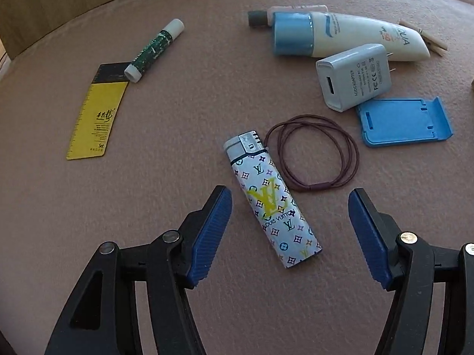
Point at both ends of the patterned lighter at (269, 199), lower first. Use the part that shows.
(304, 260) and (236, 136)
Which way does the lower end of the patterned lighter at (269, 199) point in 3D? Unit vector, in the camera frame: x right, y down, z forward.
[0.41, 0.86, -0.31]
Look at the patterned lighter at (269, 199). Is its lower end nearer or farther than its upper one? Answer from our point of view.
nearer
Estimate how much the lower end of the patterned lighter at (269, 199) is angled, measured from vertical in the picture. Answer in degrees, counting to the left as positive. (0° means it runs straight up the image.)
-29
